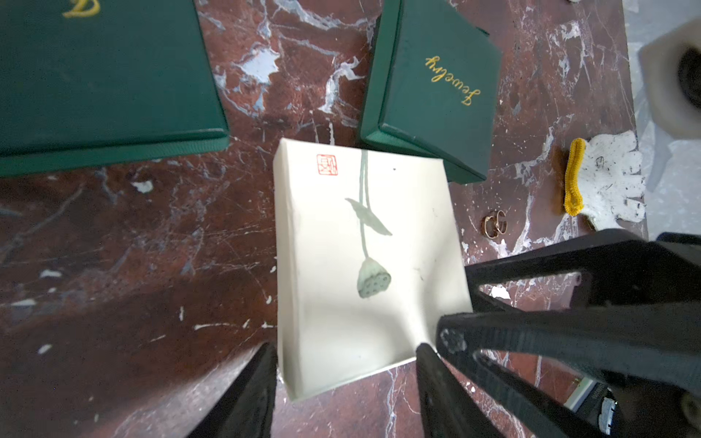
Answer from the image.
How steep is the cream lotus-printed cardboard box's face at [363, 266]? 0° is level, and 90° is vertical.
11°

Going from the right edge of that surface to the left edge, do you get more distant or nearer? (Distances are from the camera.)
nearer

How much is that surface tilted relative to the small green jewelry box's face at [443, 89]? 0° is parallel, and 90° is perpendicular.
12°

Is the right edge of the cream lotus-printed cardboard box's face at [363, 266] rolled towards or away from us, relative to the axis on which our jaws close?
away

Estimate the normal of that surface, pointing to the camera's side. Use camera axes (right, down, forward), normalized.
(0.43, -0.21, -0.88)

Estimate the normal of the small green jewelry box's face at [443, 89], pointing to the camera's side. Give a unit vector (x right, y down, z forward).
(0.46, 0.00, -0.89)

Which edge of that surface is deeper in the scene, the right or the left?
right

